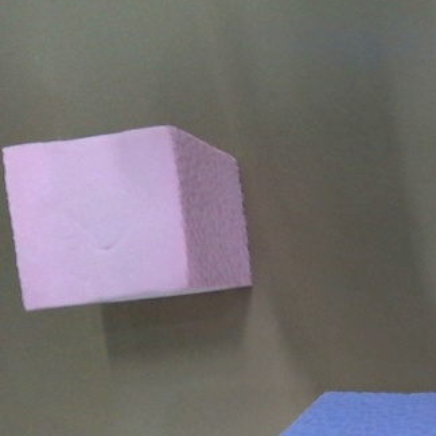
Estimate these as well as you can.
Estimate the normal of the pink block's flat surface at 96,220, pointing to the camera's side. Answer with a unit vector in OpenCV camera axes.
x=-0.44, y=-0.10, z=-0.89
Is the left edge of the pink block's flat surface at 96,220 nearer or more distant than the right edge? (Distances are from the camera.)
More distant
